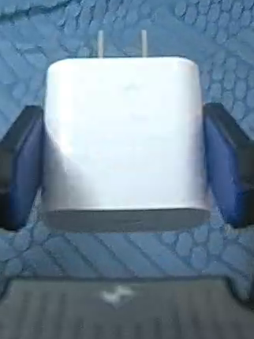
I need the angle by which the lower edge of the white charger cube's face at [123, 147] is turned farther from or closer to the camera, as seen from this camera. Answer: 16 degrees closer
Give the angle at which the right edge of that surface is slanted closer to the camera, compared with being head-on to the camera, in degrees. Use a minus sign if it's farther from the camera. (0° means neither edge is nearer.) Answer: 1
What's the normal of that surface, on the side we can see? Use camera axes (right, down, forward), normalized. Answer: x=-0.01, y=-0.24, z=-0.97
